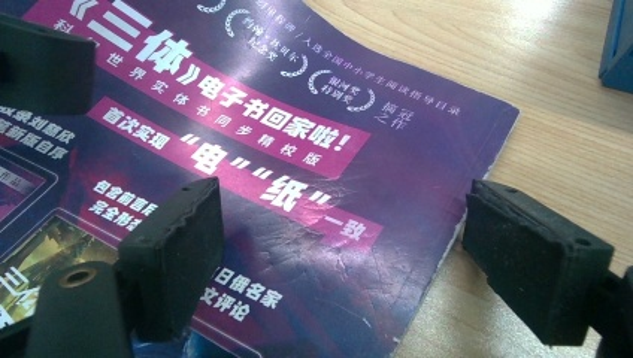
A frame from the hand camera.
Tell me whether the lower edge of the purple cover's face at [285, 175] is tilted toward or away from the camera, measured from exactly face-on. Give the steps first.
Normal (right, down, forward): (-0.06, -0.49, -0.87)
Result: toward the camera
